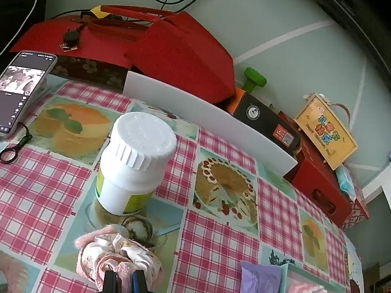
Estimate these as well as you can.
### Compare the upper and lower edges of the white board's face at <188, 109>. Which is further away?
Lower

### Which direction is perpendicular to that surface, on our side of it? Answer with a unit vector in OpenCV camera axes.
(-0.03, 0.42, -0.91)

